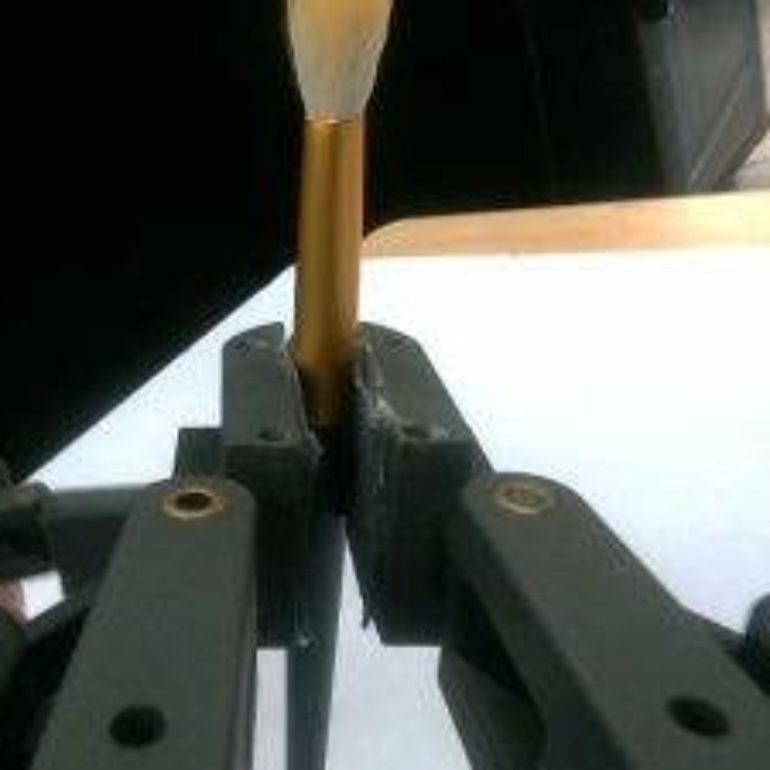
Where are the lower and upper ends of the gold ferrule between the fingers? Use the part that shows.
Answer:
(324, 426) and (335, 117)
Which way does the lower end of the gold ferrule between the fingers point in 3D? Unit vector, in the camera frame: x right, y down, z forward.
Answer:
x=-0.05, y=0.97, z=0.23
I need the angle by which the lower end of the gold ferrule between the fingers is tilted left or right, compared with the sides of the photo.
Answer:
2 degrees left
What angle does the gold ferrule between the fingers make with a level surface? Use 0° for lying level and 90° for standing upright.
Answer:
61 degrees
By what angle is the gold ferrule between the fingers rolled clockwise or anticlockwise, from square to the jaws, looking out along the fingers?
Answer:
0 degrees
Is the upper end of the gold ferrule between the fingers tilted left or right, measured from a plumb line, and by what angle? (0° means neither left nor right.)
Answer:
26 degrees right
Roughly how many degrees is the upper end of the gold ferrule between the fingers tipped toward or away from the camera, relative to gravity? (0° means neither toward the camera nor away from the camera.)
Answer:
15 degrees away from the camera
